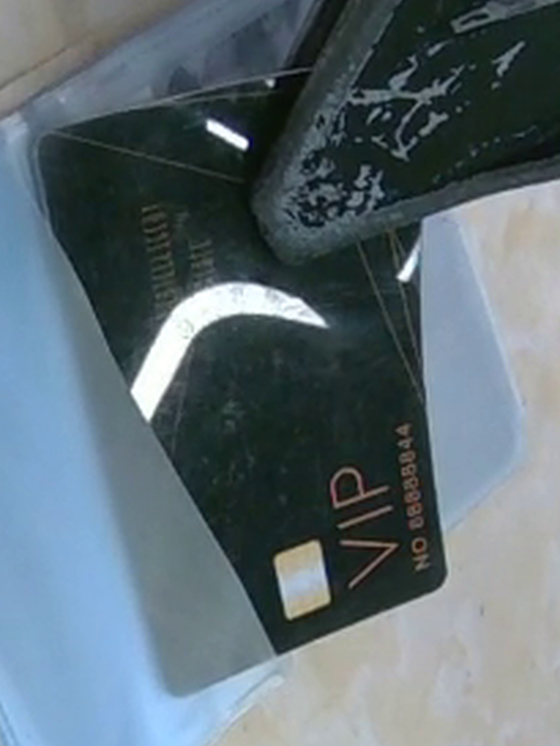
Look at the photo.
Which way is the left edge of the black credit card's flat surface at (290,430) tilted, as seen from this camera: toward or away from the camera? toward
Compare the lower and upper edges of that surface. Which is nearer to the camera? upper
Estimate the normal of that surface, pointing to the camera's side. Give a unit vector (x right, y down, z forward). [0.50, 0.13, -0.86]
